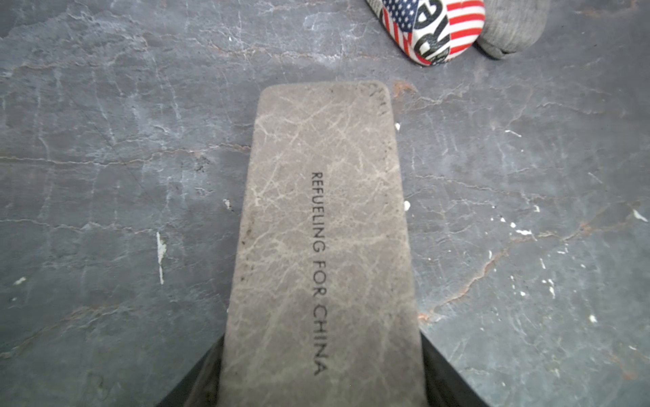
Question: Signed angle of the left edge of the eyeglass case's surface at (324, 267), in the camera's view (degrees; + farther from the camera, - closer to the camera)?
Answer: 2

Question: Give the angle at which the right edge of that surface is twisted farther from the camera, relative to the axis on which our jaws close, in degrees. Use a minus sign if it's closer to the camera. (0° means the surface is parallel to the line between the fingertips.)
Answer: -2

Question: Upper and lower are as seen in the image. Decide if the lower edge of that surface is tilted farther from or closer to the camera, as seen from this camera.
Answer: Closer to the camera

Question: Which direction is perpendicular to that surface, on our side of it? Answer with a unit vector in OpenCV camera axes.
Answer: [-0.03, -0.43, -0.90]

